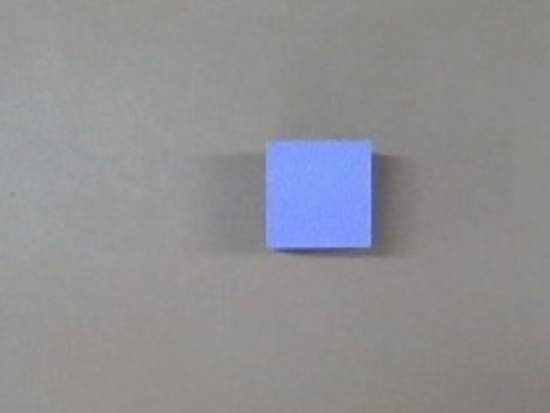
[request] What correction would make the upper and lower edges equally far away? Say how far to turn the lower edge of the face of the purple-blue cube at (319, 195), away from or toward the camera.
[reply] turn it 3° away from the camera
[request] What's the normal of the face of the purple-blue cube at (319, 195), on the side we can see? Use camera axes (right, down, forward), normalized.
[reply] [-0.02, -0.04, -1.00]
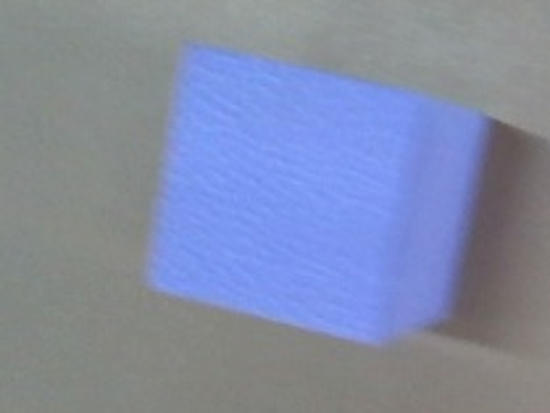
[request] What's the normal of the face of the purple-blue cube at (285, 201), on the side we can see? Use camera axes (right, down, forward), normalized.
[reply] [-0.42, 0.03, -0.91]
